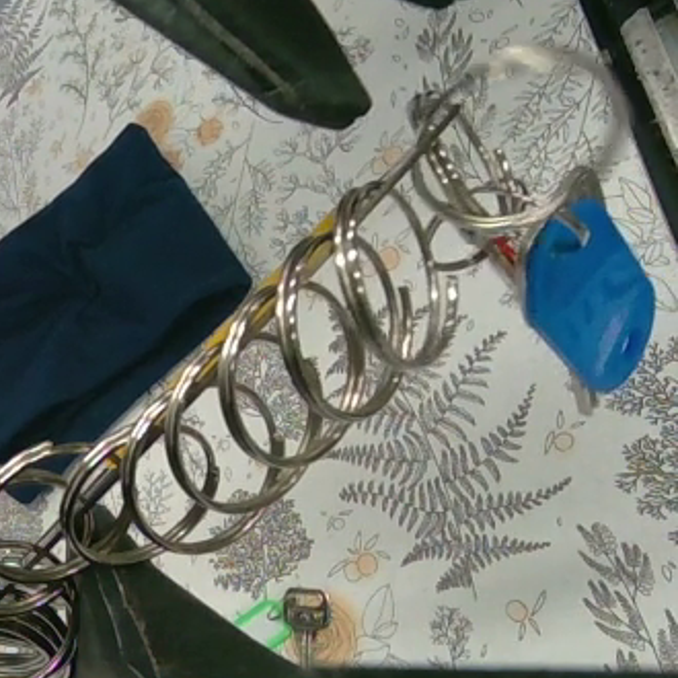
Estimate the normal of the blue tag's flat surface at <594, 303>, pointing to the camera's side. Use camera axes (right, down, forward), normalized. (0.52, 0.40, -0.76)
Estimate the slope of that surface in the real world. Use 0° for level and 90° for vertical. 73°
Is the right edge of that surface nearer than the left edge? No
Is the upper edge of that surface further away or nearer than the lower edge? Nearer
